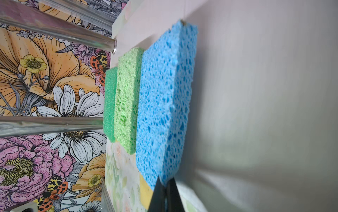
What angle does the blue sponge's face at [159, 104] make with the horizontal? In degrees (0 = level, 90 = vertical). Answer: 7 deg
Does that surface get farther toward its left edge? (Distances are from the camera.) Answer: yes
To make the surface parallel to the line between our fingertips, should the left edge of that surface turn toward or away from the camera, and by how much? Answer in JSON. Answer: {"turn": "toward", "degrees": 60}
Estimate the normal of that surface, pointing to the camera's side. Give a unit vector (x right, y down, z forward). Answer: [-0.84, -0.06, -0.53]
